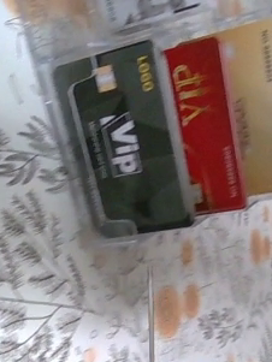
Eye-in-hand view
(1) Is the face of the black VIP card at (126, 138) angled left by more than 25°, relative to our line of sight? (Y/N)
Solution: N
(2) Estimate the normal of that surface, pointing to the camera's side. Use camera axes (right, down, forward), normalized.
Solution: x=-0.26, y=0.21, z=-0.94
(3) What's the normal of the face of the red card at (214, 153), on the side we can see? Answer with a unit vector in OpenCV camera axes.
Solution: x=-0.16, y=0.23, z=-0.96
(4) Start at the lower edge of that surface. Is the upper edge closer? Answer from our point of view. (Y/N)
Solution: Y
